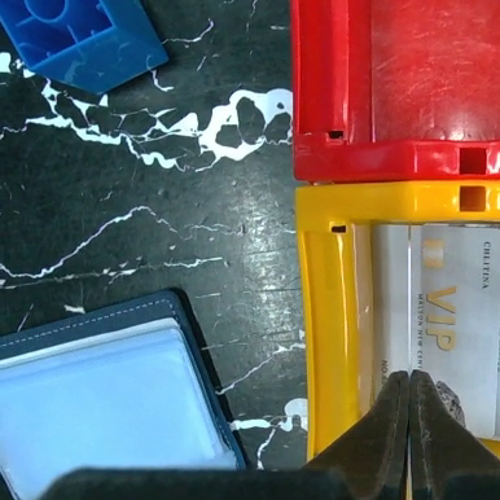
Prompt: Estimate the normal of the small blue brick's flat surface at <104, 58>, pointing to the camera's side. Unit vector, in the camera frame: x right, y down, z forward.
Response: x=0.45, y=0.89, z=-0.02

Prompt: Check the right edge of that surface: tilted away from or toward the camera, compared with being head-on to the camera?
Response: Away from the camera.

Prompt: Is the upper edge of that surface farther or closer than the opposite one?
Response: Closer.

